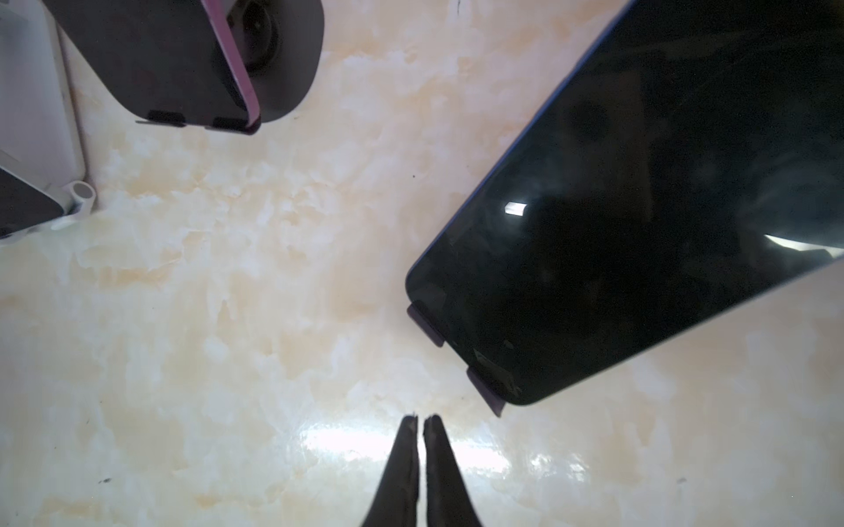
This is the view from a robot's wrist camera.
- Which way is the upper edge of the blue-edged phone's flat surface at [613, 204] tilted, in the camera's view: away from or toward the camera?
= toward the camera
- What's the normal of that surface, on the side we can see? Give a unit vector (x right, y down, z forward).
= [-0.45, 0.37, -0.81]
